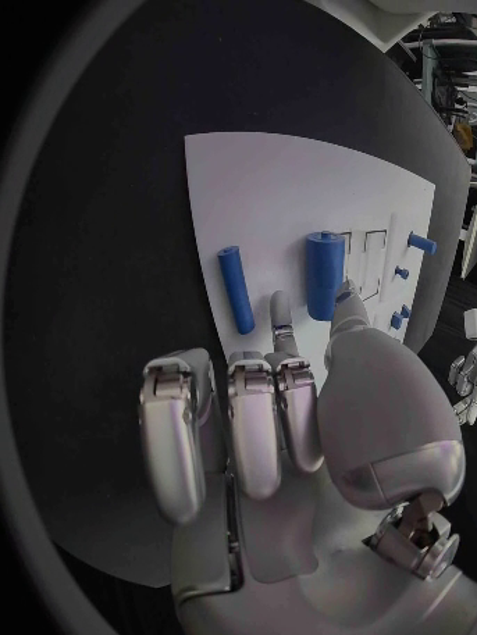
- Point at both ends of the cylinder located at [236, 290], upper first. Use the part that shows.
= [227, 247] and [247, 332]
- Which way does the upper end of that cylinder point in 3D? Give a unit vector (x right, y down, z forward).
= (-0.29, -0.81, -0.51)
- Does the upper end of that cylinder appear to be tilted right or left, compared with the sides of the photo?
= Left
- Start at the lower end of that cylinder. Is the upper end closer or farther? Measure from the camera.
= Closer
